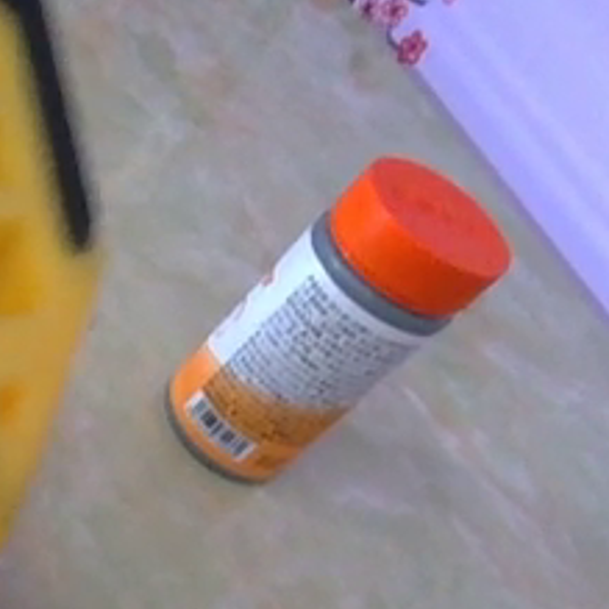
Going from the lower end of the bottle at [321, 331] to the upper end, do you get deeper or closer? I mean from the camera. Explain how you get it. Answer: Ends: upper [459, 188]; lower [199, 459]
Axis, lower to upper (right, down, forward): [0.58, -0.68, -0.44]
Result: Closer
